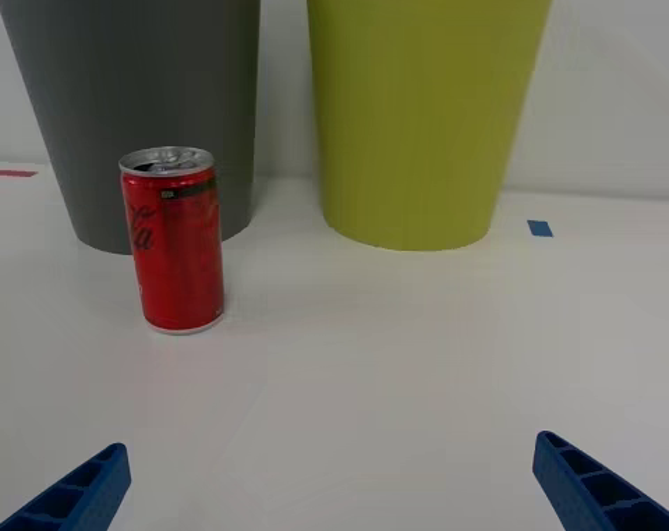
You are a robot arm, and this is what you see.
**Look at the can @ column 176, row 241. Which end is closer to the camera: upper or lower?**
the upper end

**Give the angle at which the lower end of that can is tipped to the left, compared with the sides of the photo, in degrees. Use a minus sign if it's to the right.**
-5

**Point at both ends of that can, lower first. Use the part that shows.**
column 184, row 333 and column 167, row 147

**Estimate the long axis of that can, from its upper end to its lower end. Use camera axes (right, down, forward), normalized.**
(-0.05, 0.90, 0.43)

